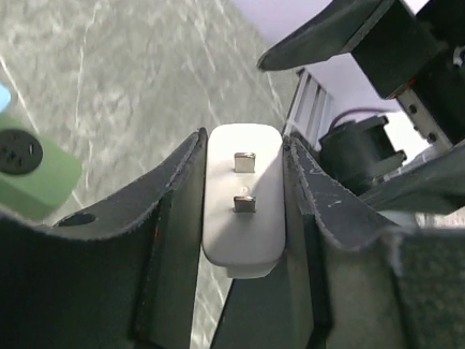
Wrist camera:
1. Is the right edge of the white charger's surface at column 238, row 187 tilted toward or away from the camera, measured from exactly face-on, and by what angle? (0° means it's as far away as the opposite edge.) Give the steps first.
Normal (right, down, forward): [0.00, -0.39, -0.92]
Result: 0°.
